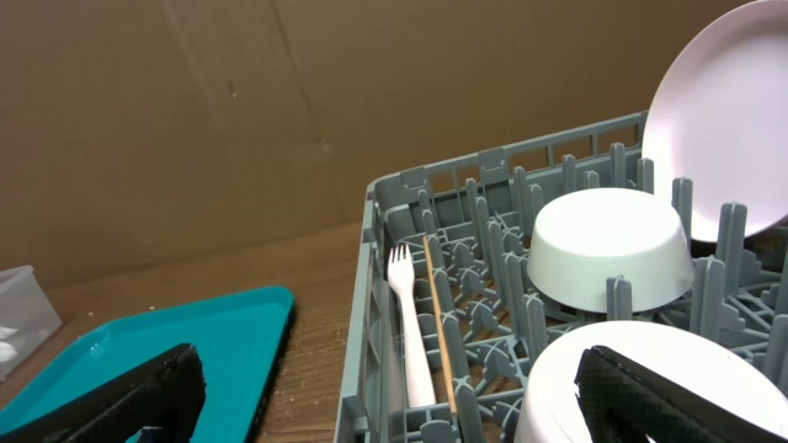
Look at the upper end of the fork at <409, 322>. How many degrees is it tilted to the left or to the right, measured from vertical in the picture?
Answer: Left by 10 degrees.
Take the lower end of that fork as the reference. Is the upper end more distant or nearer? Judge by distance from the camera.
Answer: More distant.
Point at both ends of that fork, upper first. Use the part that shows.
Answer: <396, 246> and <424, 405>
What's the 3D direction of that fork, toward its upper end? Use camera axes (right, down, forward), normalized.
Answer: x=-0.14, y=-0.79, z=0.60
